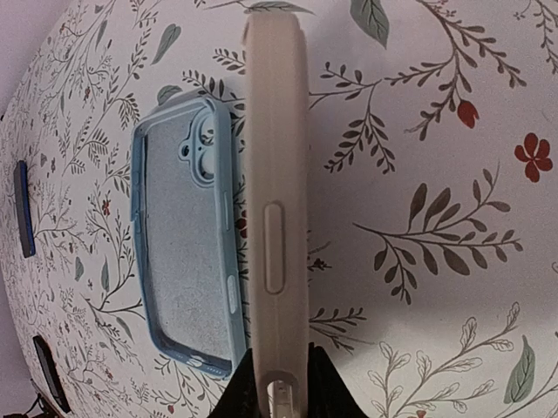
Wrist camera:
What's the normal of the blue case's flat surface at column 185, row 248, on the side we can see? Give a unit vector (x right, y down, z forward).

[-0.49, 0.07, -0.87]

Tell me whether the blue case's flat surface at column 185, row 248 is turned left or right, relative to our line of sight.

left

